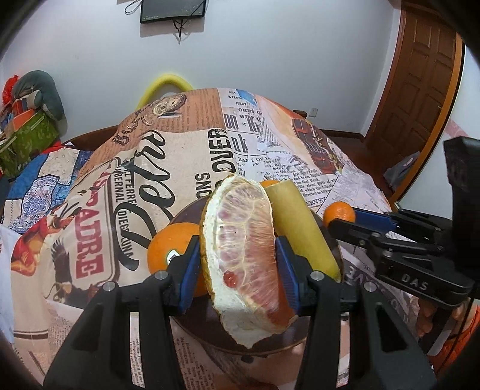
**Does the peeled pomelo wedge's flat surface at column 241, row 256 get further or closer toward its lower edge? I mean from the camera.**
closer

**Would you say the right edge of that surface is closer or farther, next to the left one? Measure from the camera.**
farther

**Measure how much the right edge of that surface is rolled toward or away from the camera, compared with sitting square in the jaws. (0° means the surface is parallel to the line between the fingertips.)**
19° away from the camera

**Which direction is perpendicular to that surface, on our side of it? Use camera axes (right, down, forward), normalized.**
(0.33, -0.52, -0.79)

